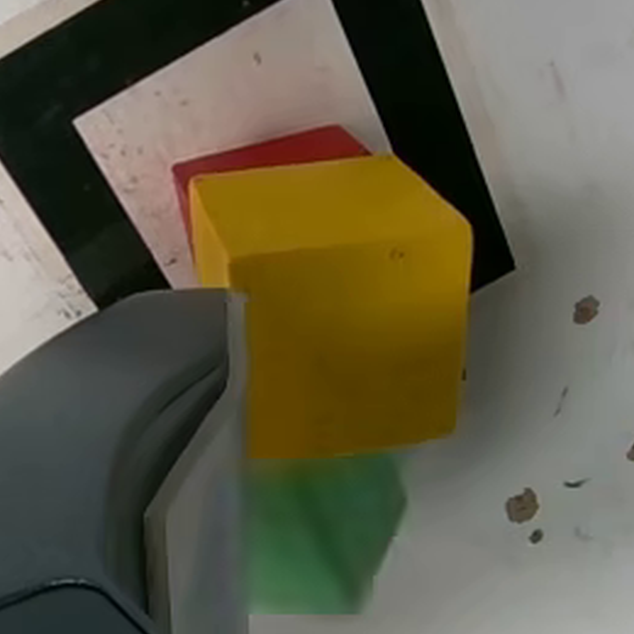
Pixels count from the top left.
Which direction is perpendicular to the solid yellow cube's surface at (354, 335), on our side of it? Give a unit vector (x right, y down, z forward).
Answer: x=0.27, y=0.38, z=-0.88
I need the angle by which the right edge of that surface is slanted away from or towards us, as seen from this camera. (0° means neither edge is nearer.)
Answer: away by 19°
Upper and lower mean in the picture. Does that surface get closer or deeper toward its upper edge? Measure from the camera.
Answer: closer
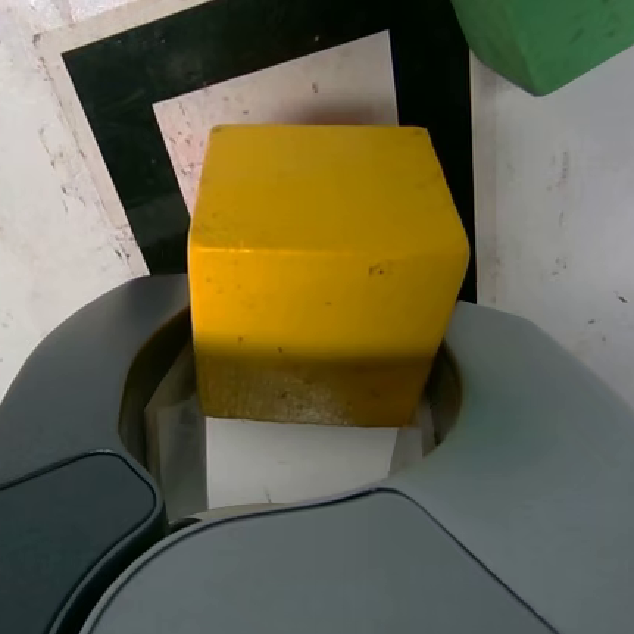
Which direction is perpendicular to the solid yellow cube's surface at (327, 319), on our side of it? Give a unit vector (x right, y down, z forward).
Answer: x=0.02, y=0.59, z=-0.81
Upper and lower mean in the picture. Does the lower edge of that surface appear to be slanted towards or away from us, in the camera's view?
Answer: away
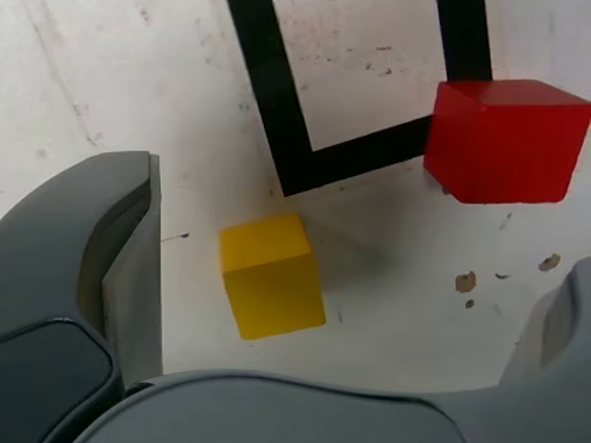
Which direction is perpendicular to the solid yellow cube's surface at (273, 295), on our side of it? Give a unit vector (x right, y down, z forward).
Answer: x=0.16, y=0.45, z=-0.88
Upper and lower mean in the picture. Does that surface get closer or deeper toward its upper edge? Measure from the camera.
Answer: closer
